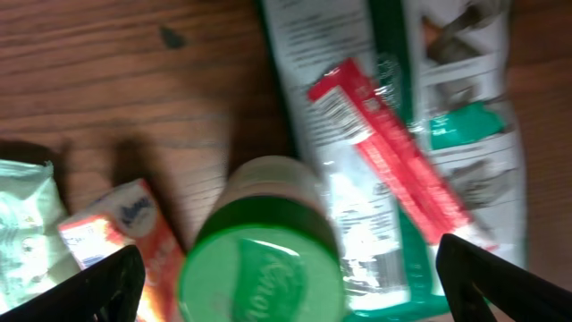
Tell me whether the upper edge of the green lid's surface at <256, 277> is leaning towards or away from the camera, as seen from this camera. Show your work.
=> Normal (right, down, forward): [-0.04, 0.23, -0.97]
Result: towards
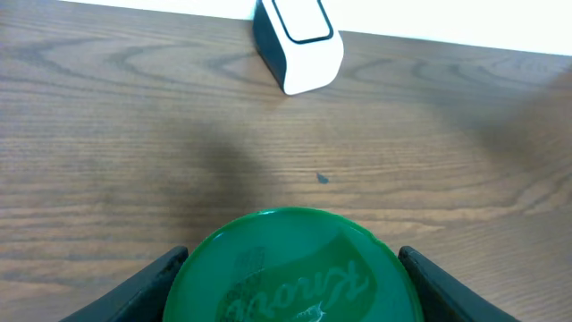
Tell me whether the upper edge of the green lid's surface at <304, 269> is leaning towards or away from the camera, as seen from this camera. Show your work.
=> Normal (right, down, forward): [-0.02, -0.65, -0.76]
Result: away
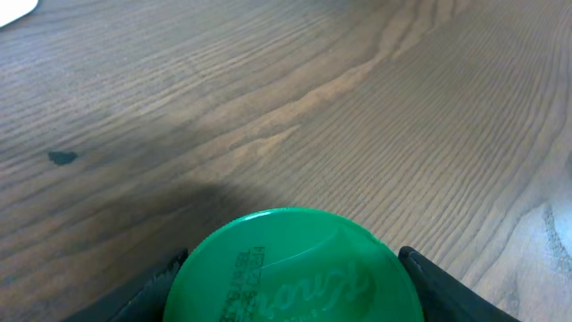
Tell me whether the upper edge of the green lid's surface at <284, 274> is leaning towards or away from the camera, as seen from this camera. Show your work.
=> Normal (right, down, forward): [0.00, -0.57, -0.82]
Result: away
